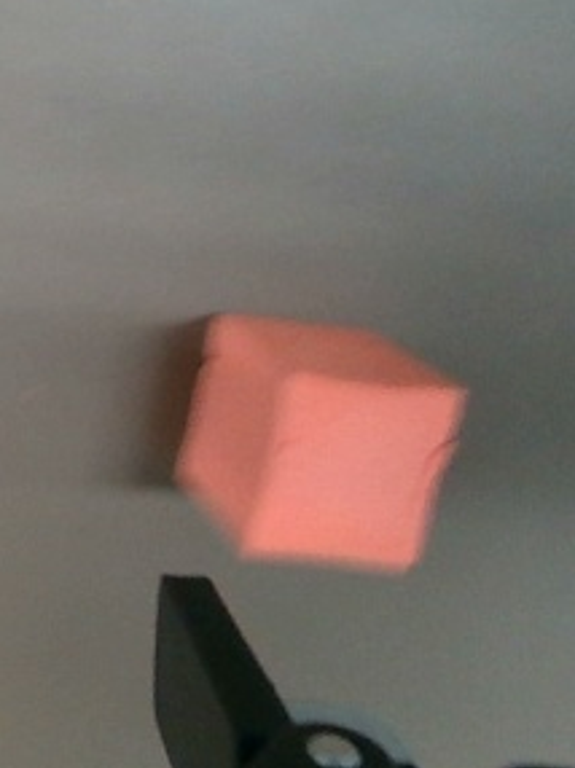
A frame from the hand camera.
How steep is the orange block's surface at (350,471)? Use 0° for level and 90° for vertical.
3 degrees.
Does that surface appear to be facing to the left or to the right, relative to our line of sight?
Right.
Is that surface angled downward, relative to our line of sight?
Yes.
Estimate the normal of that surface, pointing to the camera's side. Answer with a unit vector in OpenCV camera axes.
[0.40, 0.29, -0.87]
